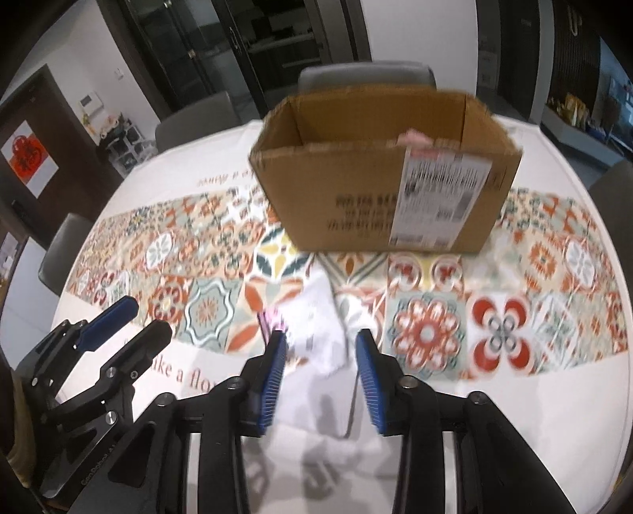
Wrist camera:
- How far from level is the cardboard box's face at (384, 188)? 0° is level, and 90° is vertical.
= 90°
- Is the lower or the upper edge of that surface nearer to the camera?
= the upper edge
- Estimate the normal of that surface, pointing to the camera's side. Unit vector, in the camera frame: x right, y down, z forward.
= x=-0.14, y=0.85, z=-0.51
